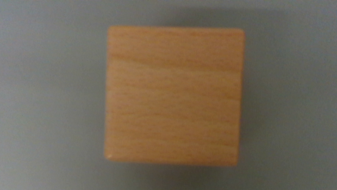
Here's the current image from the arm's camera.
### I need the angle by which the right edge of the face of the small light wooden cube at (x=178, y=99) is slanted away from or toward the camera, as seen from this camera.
1 degree toward

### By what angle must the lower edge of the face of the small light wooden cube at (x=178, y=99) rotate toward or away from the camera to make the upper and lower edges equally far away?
turn it 5 degrees away from the camera

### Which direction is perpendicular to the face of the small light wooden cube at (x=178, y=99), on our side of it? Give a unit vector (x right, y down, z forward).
(-0.05, -0.10, -0.99)

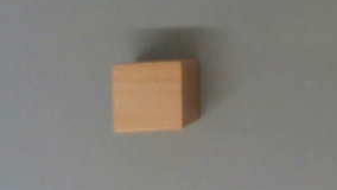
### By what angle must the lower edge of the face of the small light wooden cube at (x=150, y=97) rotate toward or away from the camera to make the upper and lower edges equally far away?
turn it 6 degrees toward the camera

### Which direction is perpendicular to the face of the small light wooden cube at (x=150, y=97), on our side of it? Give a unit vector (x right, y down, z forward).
(-0.28, 0.10, -0.95)

